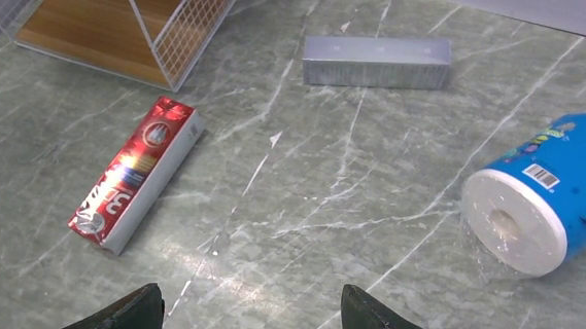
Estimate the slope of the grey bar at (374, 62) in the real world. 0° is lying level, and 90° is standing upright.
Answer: 0°
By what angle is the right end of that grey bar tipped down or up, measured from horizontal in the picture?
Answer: 1° down
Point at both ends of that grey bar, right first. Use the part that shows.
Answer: (450, 64) and (303, 61)
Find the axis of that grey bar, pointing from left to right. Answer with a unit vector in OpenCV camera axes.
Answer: [0.99, 0.07, -0.14]
